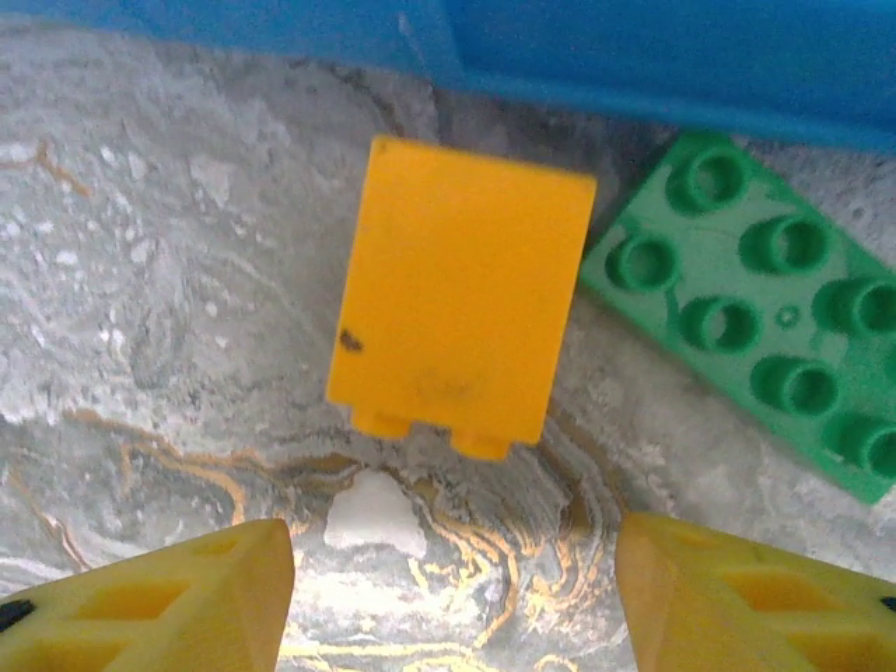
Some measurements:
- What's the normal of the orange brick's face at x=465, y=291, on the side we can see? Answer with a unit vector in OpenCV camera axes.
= x=-0.07, y=0.11, z=-0.99
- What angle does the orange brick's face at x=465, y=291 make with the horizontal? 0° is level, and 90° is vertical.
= 2 degrees
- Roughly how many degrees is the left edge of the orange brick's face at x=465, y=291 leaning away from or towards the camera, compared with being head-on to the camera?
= 2 degrees away from the camera
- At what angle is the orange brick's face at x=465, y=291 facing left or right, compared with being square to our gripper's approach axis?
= 4 degrees left
